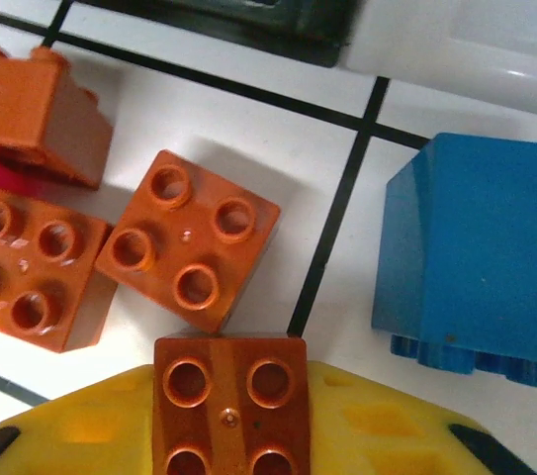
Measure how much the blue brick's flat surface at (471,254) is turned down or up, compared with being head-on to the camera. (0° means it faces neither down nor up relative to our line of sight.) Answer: 8° up
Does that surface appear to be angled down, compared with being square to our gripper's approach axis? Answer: No
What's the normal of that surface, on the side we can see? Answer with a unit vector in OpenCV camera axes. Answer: x=-0.03, y=-0.16, z=-0.99
